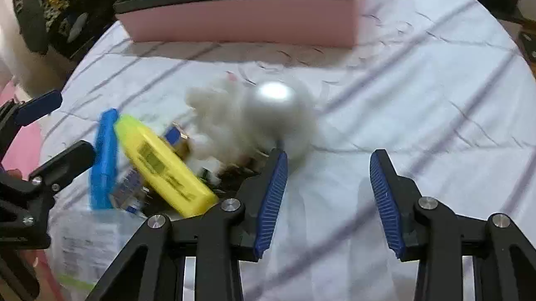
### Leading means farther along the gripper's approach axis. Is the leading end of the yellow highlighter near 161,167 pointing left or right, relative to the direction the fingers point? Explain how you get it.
Ends: upper 121,116; lower 207,213
Axis, lower to upper (right, down, forward): (-0.77, -0.49, 0.40)
Fingers: (0.21, -0.47, 0.86)
Result: Left.

